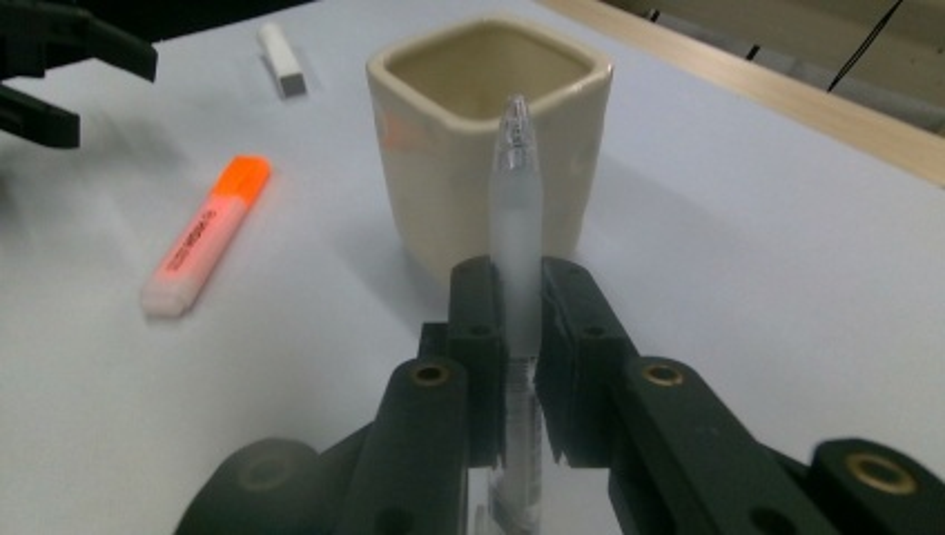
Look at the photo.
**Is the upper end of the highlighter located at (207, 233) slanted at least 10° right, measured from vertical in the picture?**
yes

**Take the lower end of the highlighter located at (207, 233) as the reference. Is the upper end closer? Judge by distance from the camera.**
no

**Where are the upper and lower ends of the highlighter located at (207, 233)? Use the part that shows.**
(258, 156) and (152, 316)

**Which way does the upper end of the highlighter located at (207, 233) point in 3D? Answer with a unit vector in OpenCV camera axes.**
(0.11, -0.75, 0.65)

